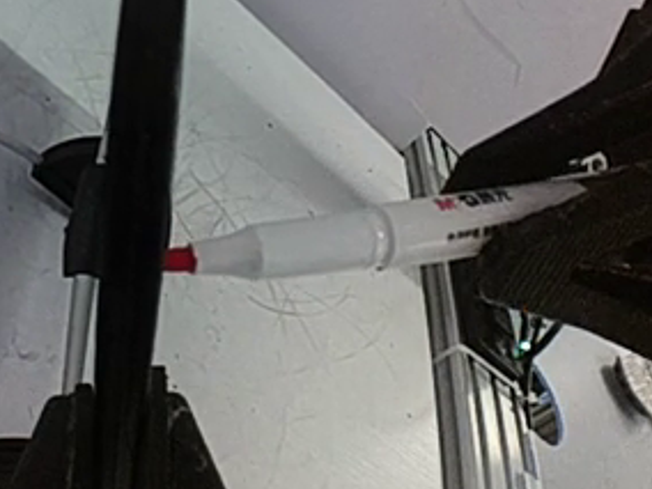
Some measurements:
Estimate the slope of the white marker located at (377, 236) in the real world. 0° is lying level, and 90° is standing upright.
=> 32°
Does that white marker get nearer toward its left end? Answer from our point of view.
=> yes
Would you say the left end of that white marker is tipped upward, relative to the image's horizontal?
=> no
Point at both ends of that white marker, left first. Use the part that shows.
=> (168, 267) and (585, 193)
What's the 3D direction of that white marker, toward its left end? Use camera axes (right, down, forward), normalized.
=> [-0.89, 0.13, -0.44]
